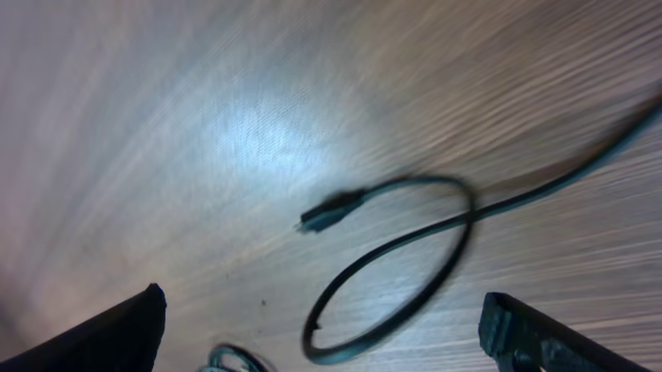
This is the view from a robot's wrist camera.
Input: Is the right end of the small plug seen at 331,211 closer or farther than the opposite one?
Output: closer
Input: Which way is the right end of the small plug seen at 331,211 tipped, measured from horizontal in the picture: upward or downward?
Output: up
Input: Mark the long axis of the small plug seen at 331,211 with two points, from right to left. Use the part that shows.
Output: 365,192 and 296,230
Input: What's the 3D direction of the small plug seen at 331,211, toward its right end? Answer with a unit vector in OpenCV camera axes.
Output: (0.70, -0.43, -0.57)
